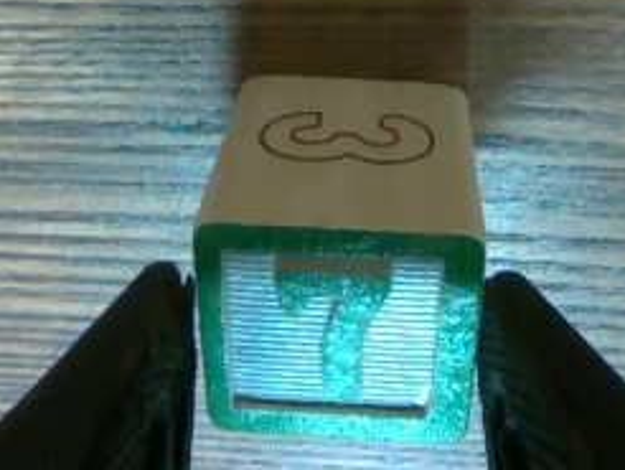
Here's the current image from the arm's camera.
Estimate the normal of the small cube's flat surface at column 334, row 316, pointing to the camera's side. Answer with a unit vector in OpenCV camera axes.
(-0.08, 0.59, -0.80)

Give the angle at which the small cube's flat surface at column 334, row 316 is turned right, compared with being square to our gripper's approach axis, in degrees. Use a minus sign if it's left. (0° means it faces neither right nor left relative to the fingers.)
-2

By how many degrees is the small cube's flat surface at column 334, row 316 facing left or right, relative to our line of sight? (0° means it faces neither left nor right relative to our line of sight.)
4° left

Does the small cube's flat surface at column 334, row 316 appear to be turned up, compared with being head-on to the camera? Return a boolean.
False

